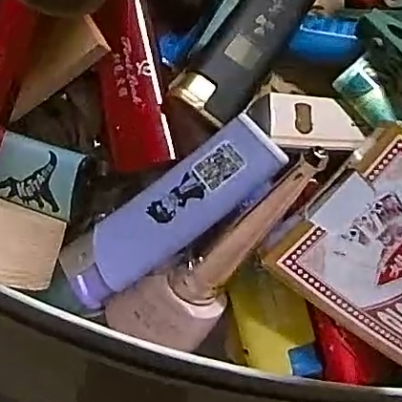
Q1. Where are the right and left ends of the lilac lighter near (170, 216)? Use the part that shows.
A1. (266, 136) and (67, 289)

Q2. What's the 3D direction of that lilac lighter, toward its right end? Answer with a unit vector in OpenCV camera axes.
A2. x=0.75, y=-0.65, z=-0.13

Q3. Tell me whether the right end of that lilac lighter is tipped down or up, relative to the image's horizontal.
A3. up

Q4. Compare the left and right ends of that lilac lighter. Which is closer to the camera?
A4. right

